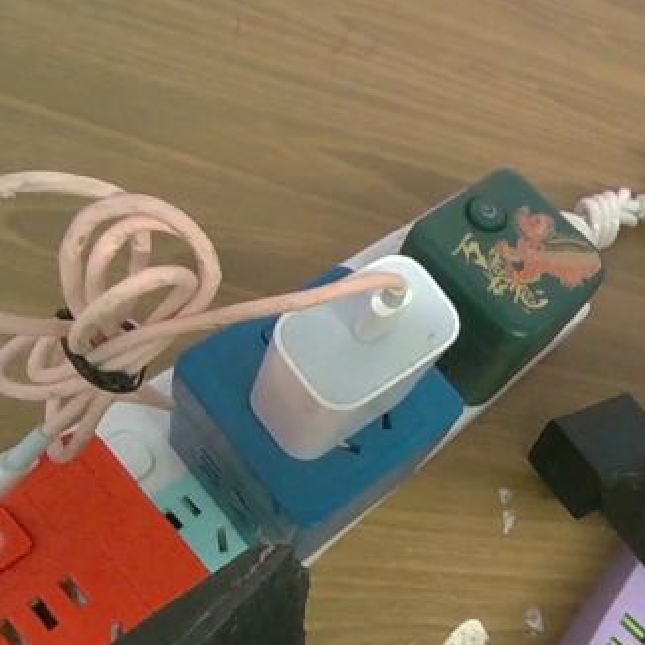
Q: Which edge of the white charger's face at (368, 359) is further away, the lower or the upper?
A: the upper edge
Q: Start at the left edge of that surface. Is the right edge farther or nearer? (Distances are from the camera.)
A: farther
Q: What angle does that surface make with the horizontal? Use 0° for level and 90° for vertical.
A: 7 deg
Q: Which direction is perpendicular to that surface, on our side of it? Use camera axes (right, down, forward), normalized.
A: (0.23, -0.36, -0.90)
